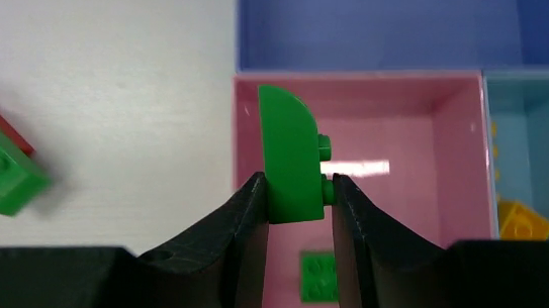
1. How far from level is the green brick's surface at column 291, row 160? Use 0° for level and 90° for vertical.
7 degrees
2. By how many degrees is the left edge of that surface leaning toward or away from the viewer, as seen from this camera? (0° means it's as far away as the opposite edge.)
2 degrees toward
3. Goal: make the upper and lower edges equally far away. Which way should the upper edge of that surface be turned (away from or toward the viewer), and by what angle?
Turn it 4 degrees away from the viewer
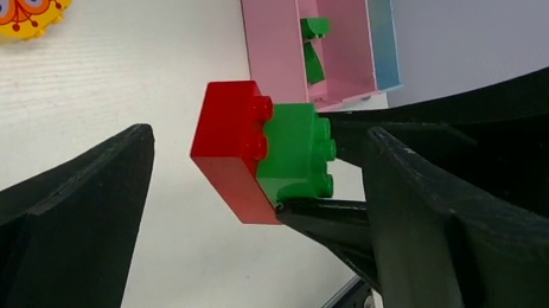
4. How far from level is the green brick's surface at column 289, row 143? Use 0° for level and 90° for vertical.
64 degrees
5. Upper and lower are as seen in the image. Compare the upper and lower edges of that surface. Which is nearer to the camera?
Lower
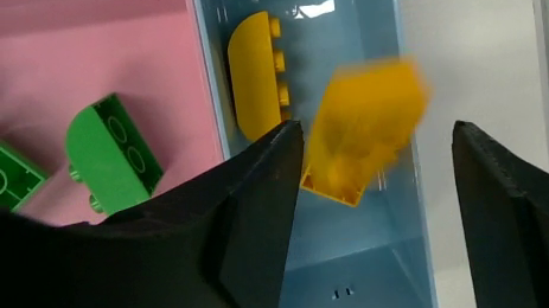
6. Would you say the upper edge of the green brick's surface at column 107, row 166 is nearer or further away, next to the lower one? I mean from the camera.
Nearer
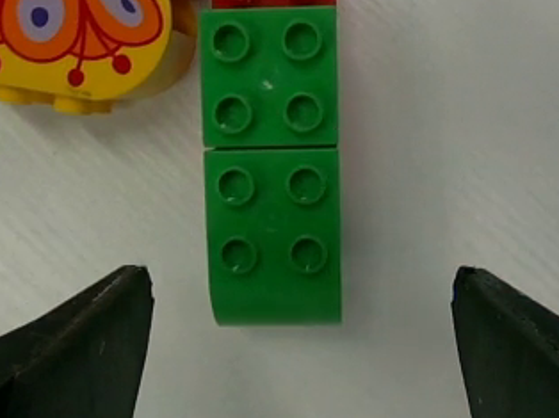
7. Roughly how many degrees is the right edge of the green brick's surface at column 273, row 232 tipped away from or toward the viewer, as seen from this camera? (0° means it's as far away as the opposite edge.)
4 degrees toward
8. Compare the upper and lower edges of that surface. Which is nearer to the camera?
Upper
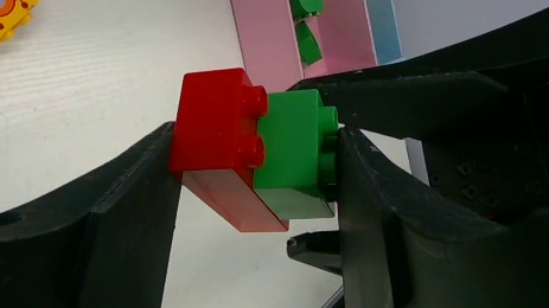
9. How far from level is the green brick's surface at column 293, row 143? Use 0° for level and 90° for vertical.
62 degrees
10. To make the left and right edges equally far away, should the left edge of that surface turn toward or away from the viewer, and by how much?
Turn it 9 degrees toward the viewer
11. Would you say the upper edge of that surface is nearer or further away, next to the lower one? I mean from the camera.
Further away
